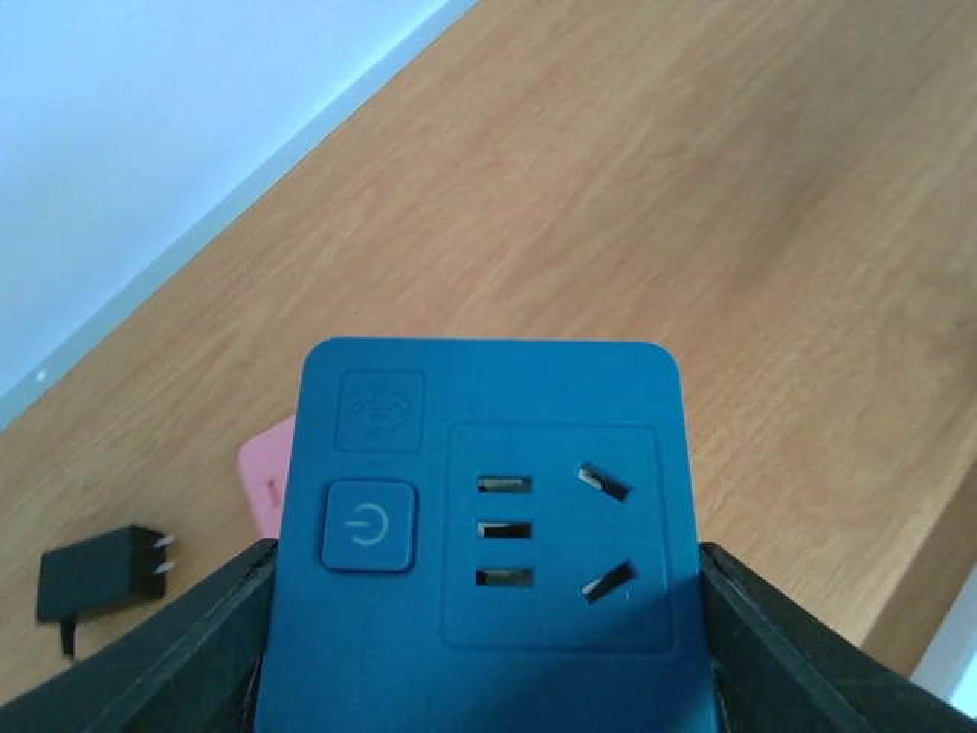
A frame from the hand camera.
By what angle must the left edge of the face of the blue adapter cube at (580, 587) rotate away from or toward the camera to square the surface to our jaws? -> 0 degrees
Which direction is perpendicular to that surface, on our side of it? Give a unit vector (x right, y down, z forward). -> [-0.01, -0.36, -0.93]
